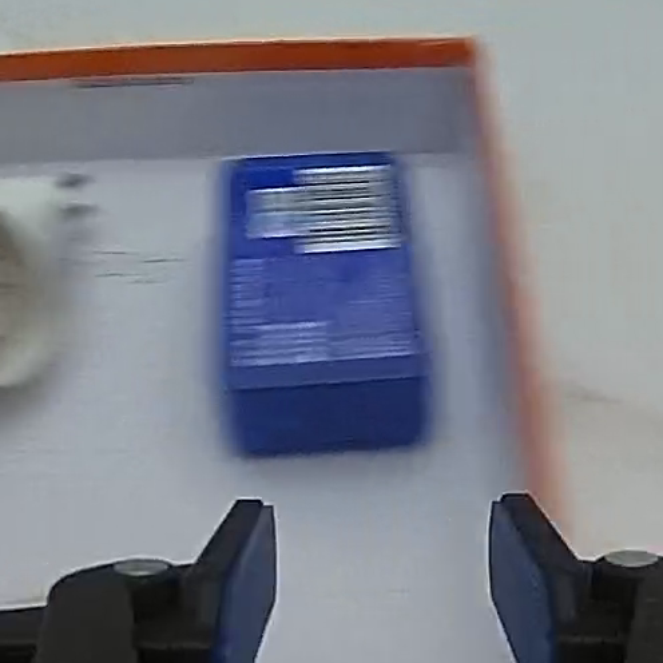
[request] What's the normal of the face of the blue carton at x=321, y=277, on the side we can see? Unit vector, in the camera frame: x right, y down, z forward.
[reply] (-0.04, -0.61, -0.79)
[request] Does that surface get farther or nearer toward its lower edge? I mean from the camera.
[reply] Nearer
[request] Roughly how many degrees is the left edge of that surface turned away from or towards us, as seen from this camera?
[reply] Away from us by 3 degrees
